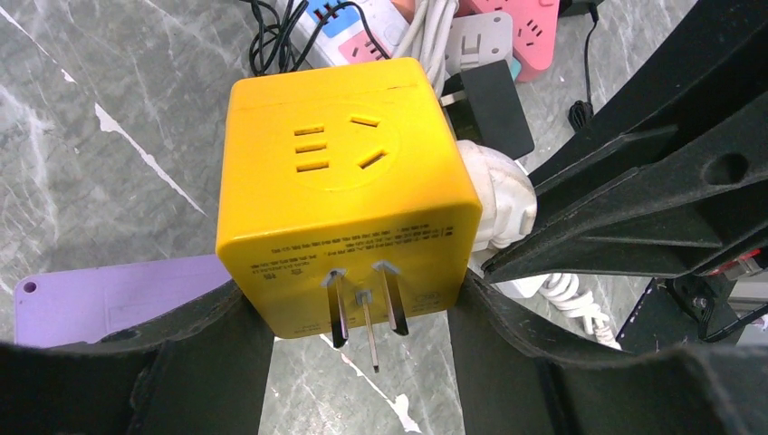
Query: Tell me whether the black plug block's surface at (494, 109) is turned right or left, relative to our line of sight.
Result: Right.
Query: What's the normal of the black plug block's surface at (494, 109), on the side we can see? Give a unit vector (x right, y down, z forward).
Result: [0.33, -0.03, -0.94]
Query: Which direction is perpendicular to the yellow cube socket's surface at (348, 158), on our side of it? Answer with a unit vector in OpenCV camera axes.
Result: [0.01, -0.59, -0.81]
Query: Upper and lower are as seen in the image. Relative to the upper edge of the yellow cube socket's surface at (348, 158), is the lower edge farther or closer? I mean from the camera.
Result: Closer.
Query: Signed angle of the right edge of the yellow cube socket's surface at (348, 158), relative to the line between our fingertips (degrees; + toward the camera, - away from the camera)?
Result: 0
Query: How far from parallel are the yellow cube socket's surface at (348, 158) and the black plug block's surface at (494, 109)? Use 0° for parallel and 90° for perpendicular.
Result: 38°.
